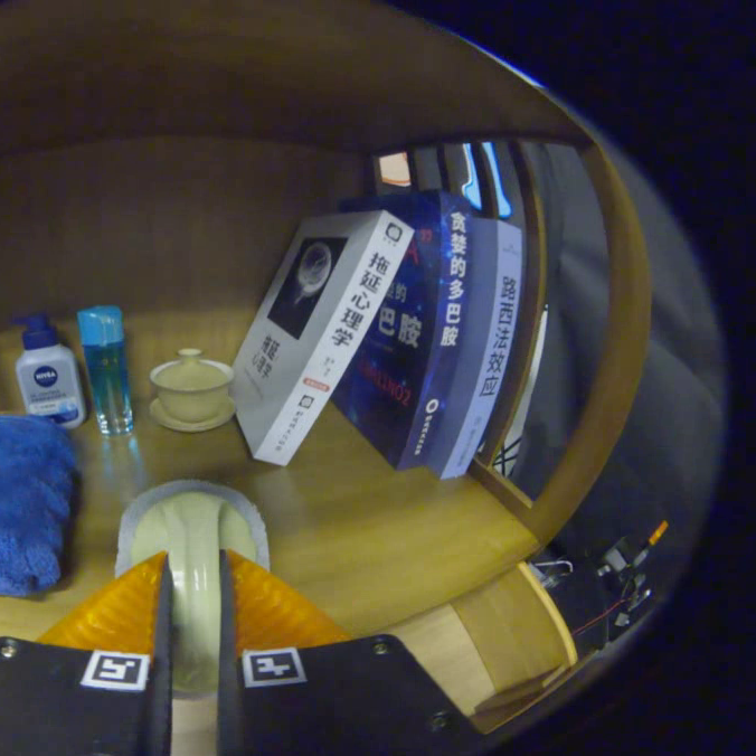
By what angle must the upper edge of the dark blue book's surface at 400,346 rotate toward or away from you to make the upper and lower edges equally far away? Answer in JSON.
{"turn": "away", "degrees": 1}
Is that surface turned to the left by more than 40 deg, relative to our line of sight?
yes
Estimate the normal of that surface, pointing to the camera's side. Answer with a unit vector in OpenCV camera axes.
[-0.82, 0.05, -0.57]
